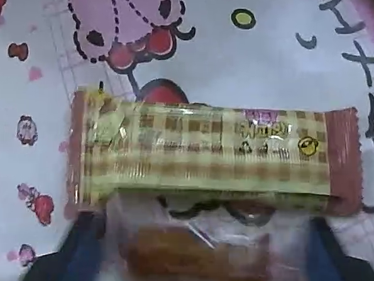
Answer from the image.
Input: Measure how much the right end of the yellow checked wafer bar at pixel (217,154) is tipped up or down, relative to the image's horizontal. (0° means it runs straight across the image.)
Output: down by 6°
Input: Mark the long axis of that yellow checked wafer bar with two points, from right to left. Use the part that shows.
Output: (365,168) and (69,137)
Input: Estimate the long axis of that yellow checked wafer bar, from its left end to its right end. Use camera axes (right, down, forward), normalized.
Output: [0.99, 0.11, 0.06]
